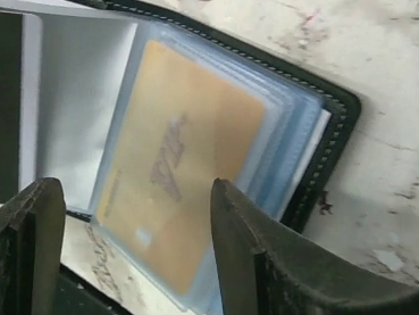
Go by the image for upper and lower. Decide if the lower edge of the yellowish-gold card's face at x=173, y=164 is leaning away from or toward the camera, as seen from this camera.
Away from the camera

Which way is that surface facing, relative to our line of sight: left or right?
Left

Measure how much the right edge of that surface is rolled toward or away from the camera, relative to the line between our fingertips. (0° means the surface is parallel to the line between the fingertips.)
Toward the camera by 39 deg

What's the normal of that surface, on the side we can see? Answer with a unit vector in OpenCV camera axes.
[-0.55, 0.20, -0.81]

